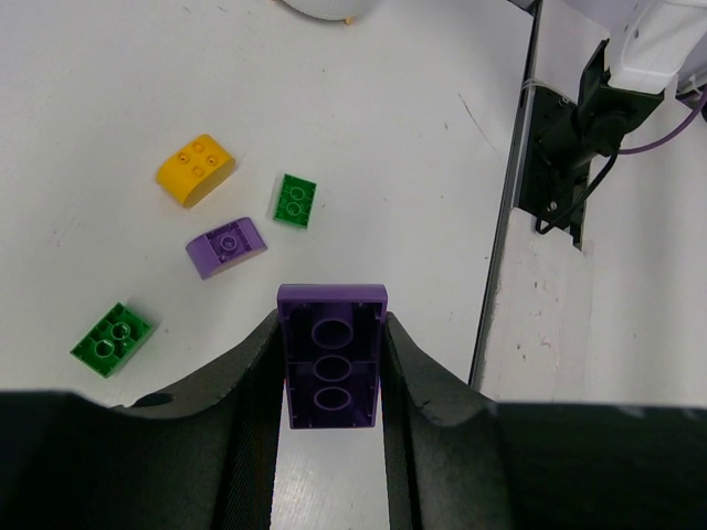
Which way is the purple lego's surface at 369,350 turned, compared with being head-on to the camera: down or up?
Down
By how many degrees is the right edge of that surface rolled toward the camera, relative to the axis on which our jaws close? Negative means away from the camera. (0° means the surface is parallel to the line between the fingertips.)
-4
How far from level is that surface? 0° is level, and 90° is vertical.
51 degrees
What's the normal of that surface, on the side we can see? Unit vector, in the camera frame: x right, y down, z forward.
x=0.05, y=0.53, z=-0.85
